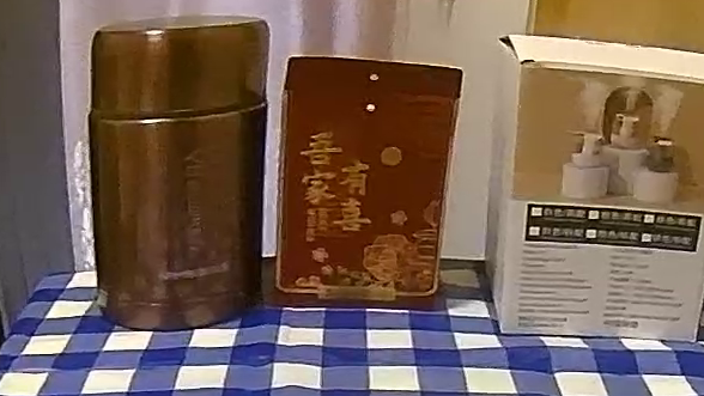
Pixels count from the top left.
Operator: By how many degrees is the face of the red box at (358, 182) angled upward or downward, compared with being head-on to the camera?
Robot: 15 deg down.
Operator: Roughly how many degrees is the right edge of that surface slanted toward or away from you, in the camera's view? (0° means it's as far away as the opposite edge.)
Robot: 1 deg away.
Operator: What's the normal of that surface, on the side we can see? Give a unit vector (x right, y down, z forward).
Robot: [0.02, 0.27, -0.96]
